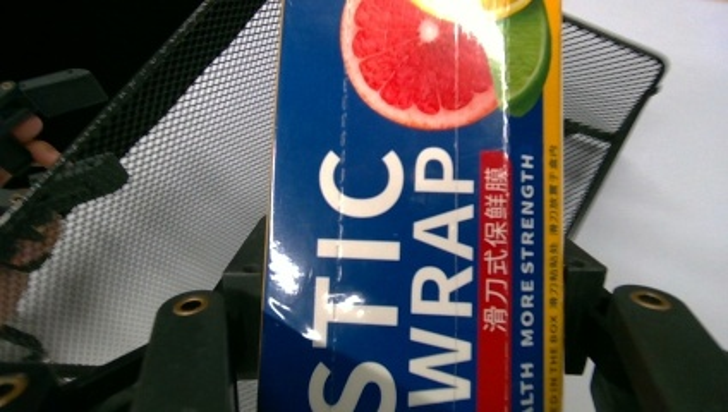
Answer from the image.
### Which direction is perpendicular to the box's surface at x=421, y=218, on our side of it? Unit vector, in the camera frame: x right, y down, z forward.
[-0.06, -0.09, -0.99]

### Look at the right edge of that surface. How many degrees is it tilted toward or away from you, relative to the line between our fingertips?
4° toward

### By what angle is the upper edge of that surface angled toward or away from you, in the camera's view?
3° away

